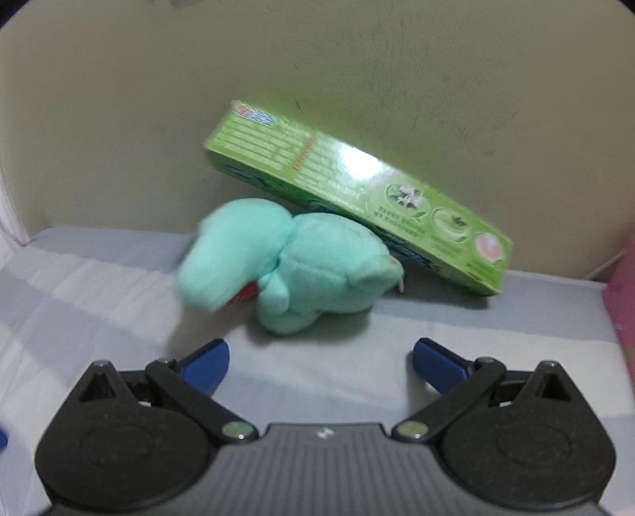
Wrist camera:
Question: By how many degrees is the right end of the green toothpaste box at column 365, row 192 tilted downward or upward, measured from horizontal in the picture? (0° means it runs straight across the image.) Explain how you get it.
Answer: Ends: right column 508, row 276; left column 212, row 127
Result: Down by 27°.

